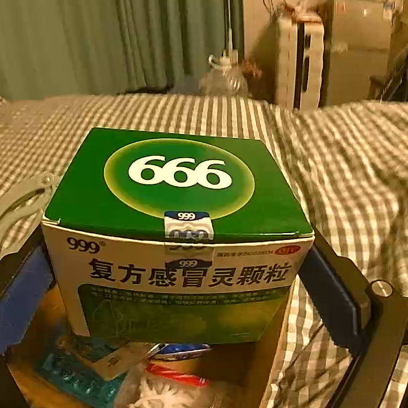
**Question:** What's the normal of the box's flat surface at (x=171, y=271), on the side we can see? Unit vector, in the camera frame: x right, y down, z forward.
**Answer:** (0.09, 0.59, -0.80)

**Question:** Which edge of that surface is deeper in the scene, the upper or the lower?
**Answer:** The lower edge.

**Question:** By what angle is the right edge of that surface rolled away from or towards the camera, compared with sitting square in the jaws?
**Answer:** 1° away from the camera.

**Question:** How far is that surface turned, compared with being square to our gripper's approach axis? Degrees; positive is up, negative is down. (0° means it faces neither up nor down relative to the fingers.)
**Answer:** -9

